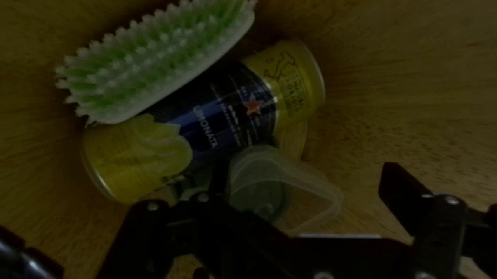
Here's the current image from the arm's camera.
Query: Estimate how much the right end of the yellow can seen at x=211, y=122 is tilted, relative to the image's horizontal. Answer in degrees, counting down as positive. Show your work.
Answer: Ends: right x=317, y=65; left x=95, y=183
Result: -28
